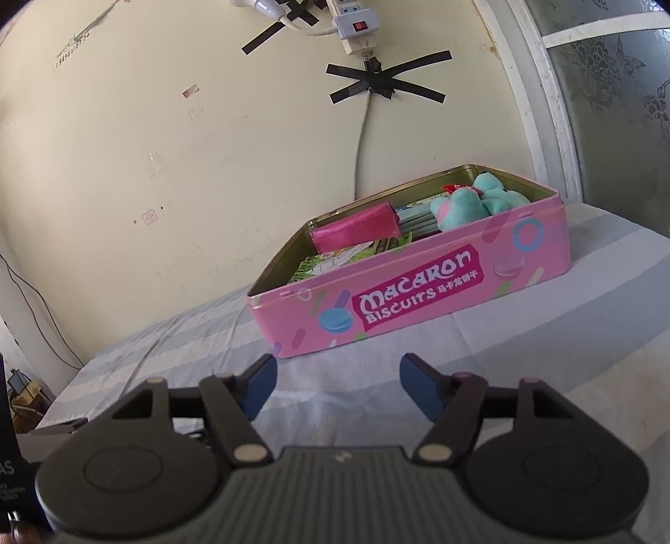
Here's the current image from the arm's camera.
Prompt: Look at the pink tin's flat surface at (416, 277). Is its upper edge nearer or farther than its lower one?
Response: Nearer

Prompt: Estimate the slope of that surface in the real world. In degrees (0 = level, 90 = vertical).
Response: 89 degrees

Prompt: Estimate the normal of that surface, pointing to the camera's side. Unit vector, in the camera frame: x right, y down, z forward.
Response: x=-0.11, y=0.42, z=-0.90

